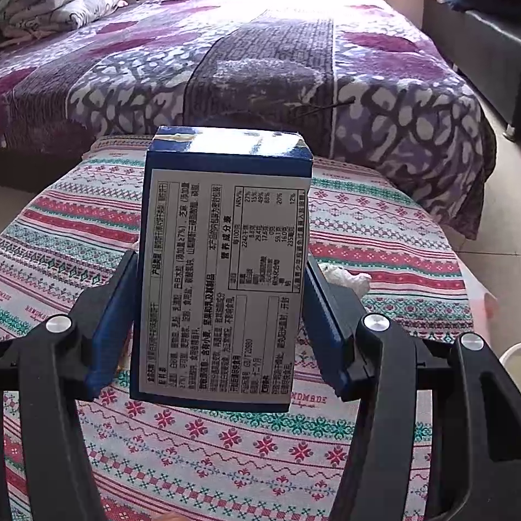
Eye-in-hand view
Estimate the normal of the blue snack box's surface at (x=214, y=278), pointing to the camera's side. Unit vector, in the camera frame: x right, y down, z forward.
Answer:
(0.09, 0.04, -1.00)
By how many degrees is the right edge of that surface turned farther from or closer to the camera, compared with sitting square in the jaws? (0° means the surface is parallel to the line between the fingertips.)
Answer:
3° closer
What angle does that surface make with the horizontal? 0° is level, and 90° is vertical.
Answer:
42°
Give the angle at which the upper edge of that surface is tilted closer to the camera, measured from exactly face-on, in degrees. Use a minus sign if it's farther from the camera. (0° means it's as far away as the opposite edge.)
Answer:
5
